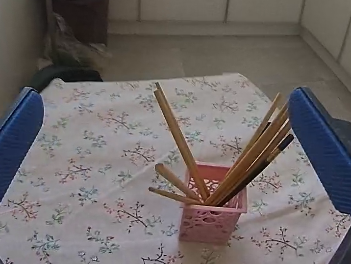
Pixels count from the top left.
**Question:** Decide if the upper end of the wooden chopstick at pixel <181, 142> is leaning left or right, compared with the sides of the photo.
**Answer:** Left

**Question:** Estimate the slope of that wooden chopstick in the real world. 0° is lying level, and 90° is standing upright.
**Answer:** 50°

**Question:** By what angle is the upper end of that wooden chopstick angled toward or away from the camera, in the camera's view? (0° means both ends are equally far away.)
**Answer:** 18° toward the camera

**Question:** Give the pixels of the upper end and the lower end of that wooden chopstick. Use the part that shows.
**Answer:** <154, 84> and <208, 199>

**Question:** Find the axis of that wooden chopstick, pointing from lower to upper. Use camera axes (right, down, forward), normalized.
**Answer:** x=-0.39, y=-0.89, z=-0.25

